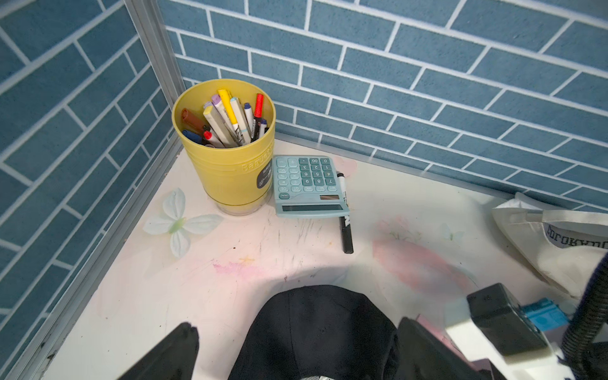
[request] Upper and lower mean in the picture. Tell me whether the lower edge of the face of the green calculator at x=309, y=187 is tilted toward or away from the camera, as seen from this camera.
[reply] toward the camera
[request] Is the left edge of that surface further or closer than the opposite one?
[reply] closer
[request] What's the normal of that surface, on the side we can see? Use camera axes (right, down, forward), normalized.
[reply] x=0.15, y=-0.66, z=-0.74
